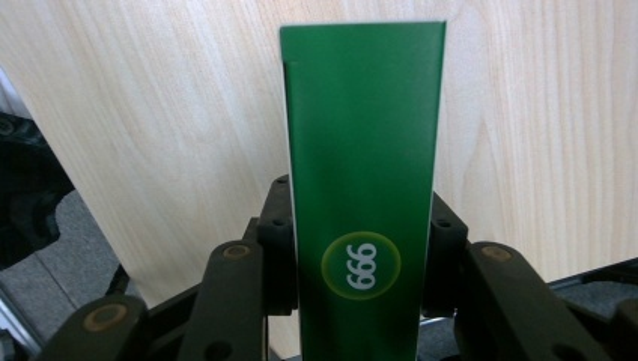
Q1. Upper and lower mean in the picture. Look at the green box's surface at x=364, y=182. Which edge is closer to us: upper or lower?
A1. Upper

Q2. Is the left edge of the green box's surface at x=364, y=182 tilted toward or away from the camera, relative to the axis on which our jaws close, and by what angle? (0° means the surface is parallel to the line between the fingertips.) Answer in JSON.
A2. {"direction": "none", "degrees": 0}

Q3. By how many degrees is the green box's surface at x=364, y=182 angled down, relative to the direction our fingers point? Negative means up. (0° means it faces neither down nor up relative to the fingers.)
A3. 2

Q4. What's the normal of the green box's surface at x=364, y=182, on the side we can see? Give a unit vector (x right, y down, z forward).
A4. [0.01, 0.34, -0.94]

